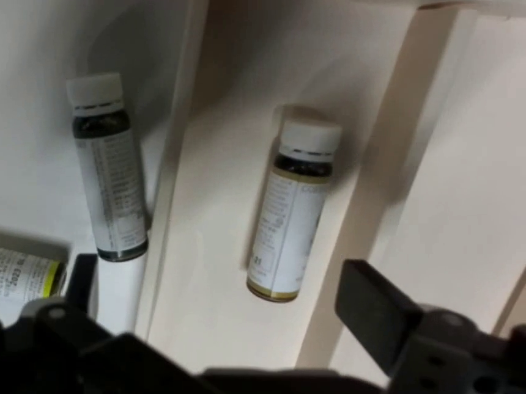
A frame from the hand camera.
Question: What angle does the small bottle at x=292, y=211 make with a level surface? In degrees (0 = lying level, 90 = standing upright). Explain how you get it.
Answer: Ends: upper x=316, y=119; lower x=269, y=300
Axis, lower to upper (right, down, forward): (0.20, -0.94, -0.28)
Up: (0.19, 0.33, -0.92)
Result: 1°

